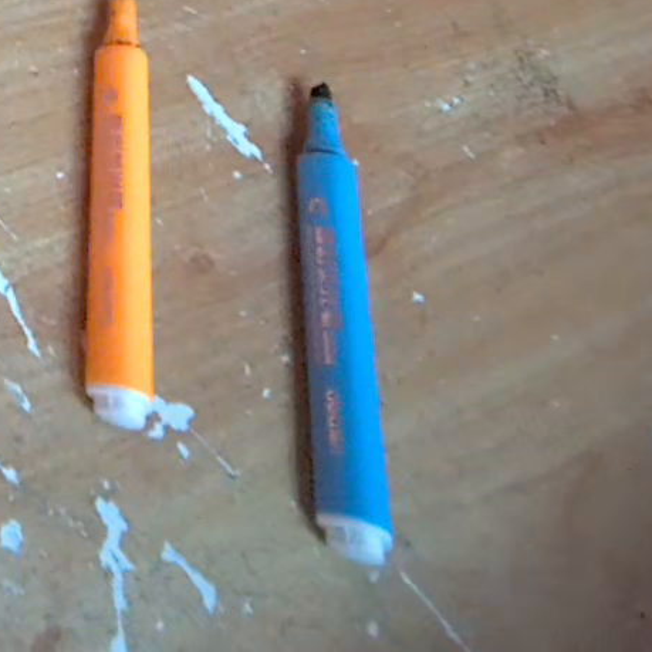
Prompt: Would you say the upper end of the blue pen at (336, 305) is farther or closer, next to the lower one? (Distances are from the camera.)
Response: Farther.

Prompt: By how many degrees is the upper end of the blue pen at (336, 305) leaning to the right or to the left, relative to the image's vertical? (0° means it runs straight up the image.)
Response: Left by 5°.

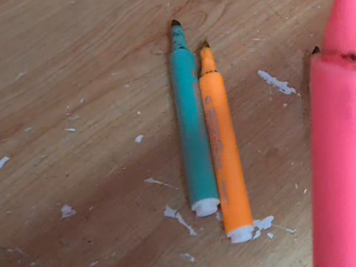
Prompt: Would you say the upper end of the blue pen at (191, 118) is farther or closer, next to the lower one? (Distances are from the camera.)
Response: Farther.

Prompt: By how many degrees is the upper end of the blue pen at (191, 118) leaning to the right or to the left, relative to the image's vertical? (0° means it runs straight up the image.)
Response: Left by 9°.

